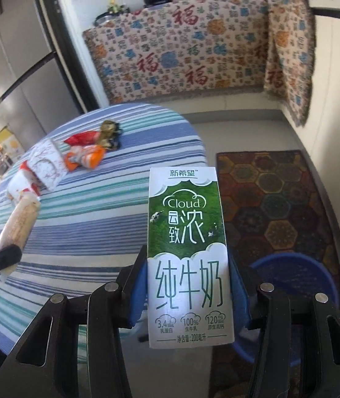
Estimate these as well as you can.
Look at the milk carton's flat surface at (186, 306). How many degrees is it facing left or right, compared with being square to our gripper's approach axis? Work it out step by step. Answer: Normal (right, down, forward): (0.01, -0.47, -0.88)
Fingers: (0.09, -0.23, 0.97)
Result: 6° right
